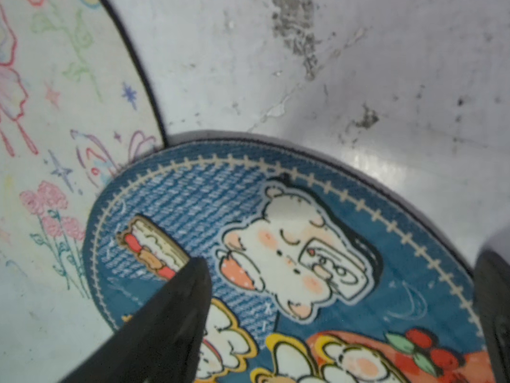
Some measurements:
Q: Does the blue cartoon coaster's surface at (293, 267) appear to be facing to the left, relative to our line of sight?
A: Yes.
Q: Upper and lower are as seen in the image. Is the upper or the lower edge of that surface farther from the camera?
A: The lower edge.
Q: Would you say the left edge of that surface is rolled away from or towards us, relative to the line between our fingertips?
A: Away from us.
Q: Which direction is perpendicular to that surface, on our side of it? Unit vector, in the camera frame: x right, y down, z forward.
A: (-0.46, 0.56, -0.69)
